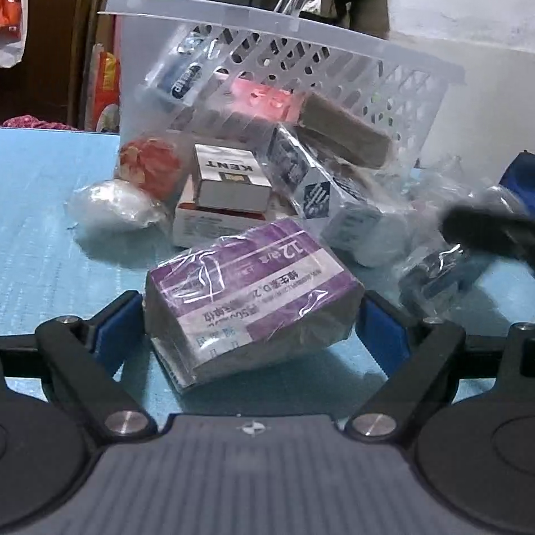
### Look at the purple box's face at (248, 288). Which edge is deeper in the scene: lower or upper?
the upper edge

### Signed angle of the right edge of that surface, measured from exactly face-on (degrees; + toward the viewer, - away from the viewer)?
-5

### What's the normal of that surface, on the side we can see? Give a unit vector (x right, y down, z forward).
(0.10, -0.62, -0.78)

